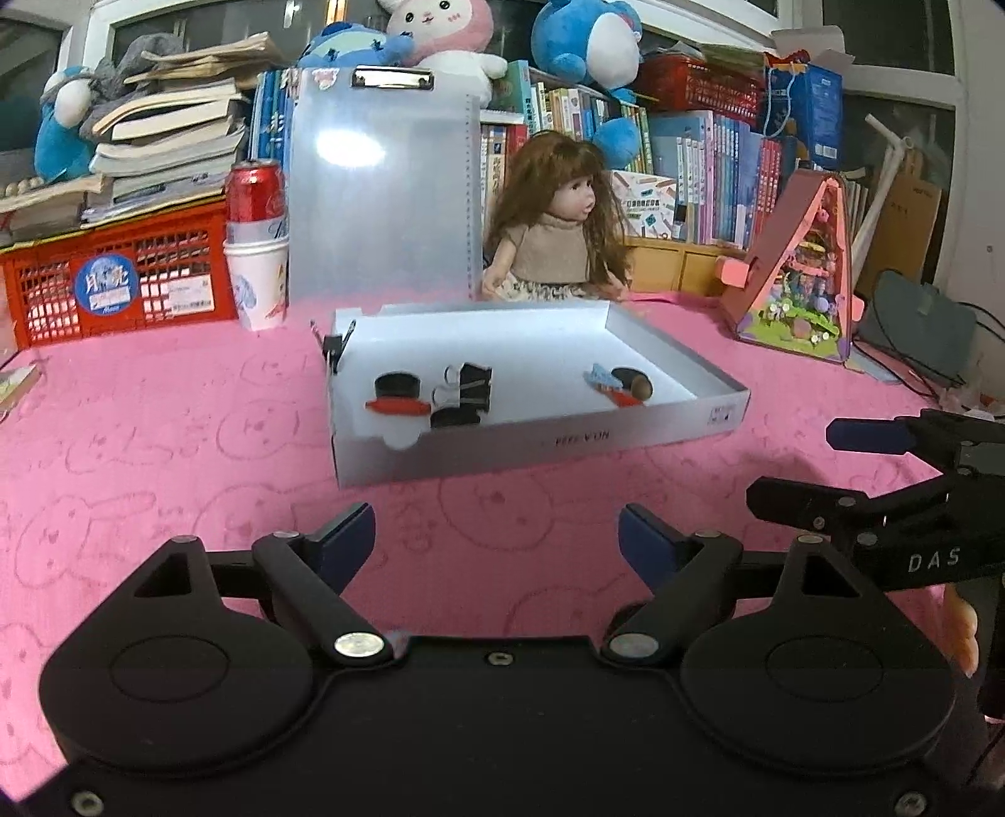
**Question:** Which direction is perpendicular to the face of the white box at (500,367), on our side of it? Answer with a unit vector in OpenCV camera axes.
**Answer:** (0.09, -0.86, -0.50)

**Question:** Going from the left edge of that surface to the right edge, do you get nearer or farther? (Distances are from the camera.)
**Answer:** Farther.

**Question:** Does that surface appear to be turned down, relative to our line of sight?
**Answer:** No.

